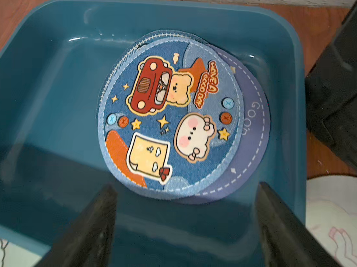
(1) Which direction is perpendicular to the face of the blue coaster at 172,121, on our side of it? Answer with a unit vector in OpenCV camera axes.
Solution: (-0.18, -0.19, -0.97)
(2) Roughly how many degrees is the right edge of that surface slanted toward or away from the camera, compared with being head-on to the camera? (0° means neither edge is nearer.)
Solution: toward the camera by 12°
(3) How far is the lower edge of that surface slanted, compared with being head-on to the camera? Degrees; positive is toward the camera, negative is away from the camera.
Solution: 14
